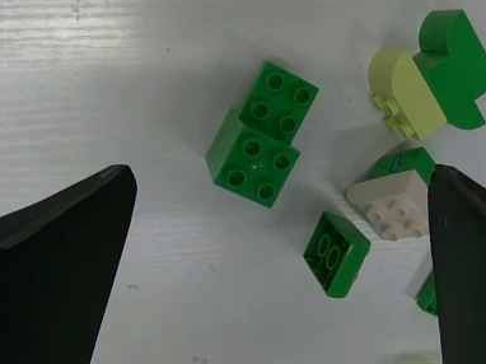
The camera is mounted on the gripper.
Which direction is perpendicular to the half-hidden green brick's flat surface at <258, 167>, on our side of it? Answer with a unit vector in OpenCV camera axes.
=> x=0.16, y=0.28, z=-0.95
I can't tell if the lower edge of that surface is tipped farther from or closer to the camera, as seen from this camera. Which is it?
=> Farther
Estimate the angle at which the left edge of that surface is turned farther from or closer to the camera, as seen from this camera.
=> Closer by 11 deg
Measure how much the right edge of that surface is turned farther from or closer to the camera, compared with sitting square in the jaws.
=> Farther by 14 deg
